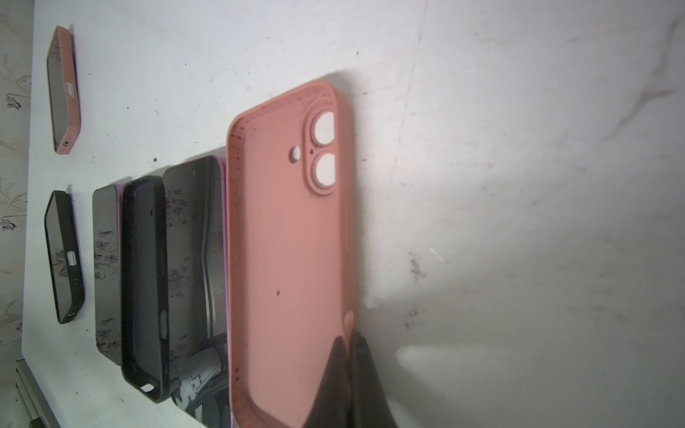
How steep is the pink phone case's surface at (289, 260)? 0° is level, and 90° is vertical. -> 2 deg.
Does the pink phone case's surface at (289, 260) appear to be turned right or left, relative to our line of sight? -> Left.
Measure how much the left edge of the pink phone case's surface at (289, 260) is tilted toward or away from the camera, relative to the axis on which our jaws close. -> 30 deg away from the camera.
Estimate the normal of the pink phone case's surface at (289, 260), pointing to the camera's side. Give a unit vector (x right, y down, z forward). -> (-0.51, 0.03, -0.86)
